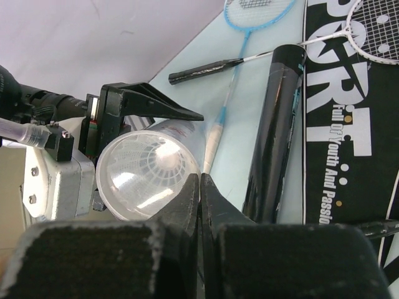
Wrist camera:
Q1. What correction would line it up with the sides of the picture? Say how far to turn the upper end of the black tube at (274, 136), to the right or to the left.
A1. turn it left by 11°

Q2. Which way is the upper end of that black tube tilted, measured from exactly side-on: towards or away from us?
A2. away

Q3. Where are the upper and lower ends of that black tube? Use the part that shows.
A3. (292, 44) and (257, 222)

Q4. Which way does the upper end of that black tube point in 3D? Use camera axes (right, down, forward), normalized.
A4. x=0.23, y=-0.96, z=0.15

